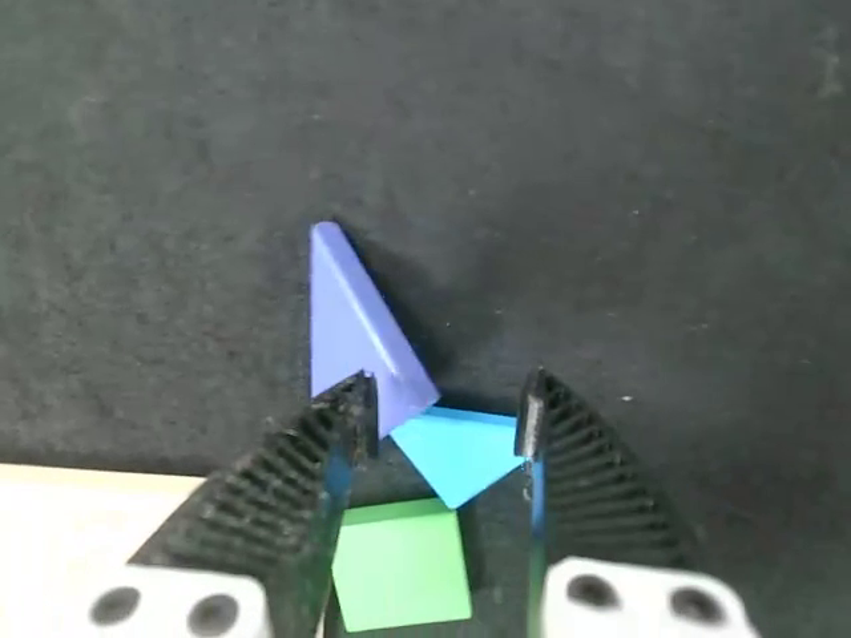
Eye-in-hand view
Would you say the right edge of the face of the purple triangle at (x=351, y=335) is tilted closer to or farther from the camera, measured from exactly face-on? Closer
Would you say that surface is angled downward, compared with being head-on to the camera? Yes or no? Yes
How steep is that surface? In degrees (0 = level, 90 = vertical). 26 degrees
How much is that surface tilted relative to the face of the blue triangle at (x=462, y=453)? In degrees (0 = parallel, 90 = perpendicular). 26 degrees
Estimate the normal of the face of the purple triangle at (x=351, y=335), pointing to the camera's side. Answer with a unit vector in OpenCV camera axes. (-0.46, 0.33, -0.82)
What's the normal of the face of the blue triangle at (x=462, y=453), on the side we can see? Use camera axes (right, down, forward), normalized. (-0.04, 0.30, -0.95)
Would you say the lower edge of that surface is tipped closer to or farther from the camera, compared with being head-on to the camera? Farther
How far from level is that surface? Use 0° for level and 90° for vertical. 2 degrees
